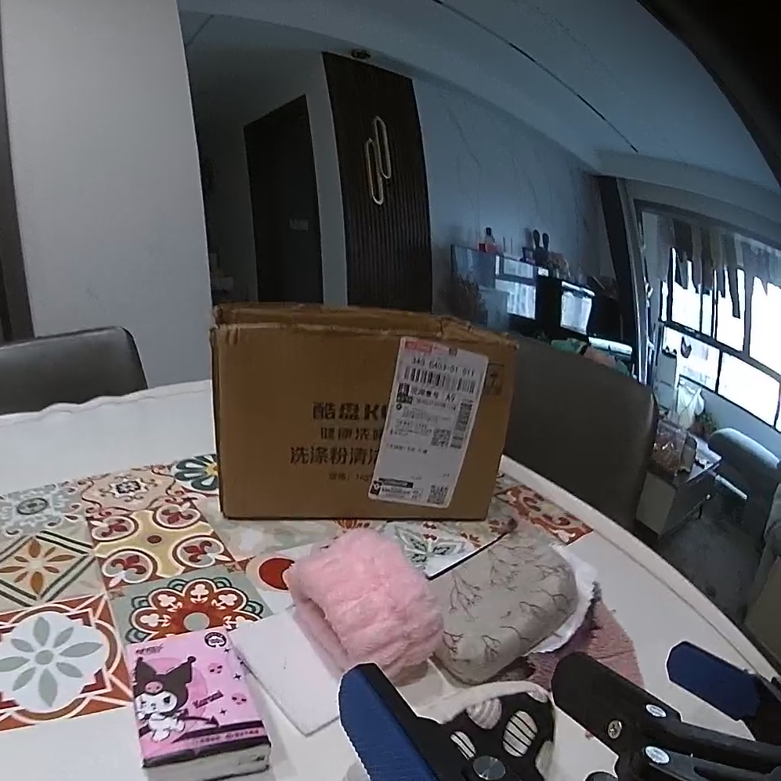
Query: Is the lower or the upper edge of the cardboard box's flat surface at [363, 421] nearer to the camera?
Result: Upper
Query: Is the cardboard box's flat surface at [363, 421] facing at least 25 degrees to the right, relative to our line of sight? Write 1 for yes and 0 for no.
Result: 0
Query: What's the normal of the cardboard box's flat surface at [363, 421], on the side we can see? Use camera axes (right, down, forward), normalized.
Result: (0.30, 0.29, -0.91)
